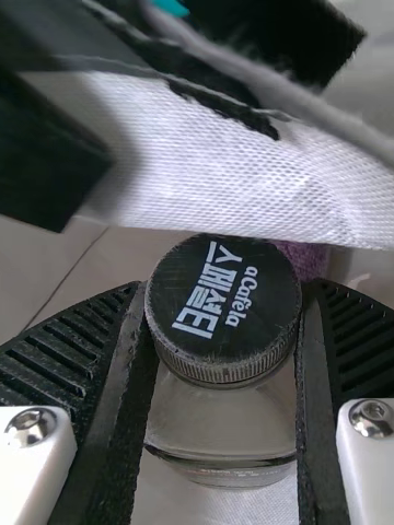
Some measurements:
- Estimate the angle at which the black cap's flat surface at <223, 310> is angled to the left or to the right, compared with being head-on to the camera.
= 2 deg to the left.
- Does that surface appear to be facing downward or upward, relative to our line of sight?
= Upward.
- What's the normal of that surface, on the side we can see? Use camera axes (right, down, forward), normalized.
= x=-0.09, y=-0.50, z=-0.86
